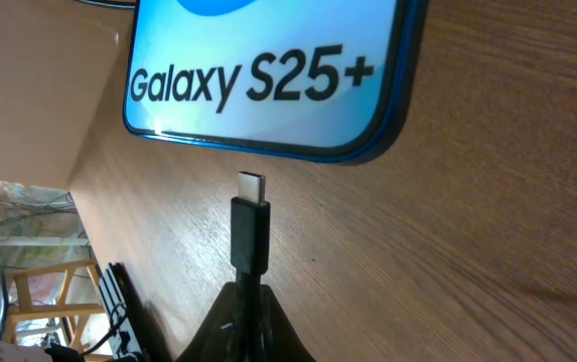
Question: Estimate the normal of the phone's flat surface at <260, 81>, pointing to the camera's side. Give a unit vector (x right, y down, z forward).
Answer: x=-0.54, y=-0.04, z=-0.84

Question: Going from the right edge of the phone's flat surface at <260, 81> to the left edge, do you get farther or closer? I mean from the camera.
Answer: Farther.

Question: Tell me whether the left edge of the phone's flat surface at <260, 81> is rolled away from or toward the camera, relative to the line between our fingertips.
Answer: Away.

